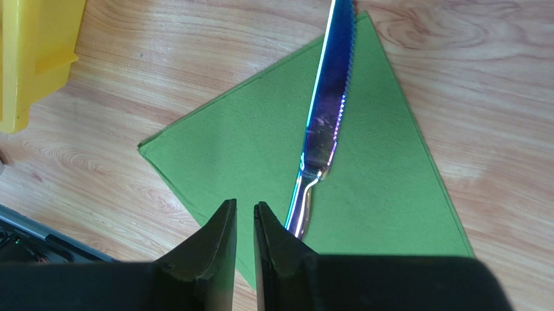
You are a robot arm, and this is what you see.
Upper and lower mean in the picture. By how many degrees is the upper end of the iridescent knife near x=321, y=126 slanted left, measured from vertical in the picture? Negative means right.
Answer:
-13
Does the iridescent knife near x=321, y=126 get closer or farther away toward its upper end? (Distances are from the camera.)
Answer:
Closer
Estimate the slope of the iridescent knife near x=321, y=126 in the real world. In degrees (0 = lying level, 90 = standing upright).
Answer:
1°
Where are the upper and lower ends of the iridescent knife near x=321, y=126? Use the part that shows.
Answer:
x=350, y=0 and x=295, y=237
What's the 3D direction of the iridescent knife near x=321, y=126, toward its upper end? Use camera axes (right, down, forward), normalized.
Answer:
x=0.11, y=-0.81, z=-0.57
